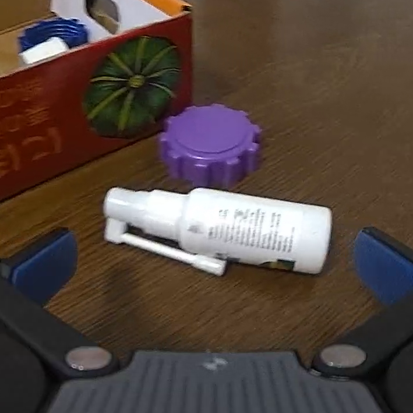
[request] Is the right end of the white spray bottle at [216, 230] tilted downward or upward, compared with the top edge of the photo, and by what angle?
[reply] Down by 6 deg.
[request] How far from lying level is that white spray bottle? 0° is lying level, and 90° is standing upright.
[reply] 9 deg.
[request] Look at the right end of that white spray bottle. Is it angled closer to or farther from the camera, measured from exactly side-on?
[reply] Closer.
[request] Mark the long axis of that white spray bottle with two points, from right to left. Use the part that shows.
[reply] [330, 239] and [101, 215]
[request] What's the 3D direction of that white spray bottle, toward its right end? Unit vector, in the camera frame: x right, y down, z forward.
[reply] [0.95, 0.09, -0.31]
